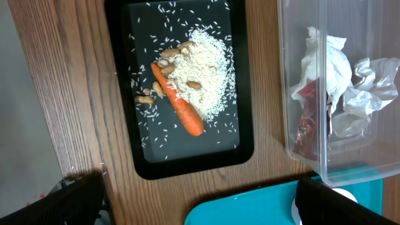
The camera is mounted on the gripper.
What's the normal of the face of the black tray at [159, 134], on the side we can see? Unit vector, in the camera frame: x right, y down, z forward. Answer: (0.17, 0.19, -0.97)
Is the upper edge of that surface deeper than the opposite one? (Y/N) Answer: N
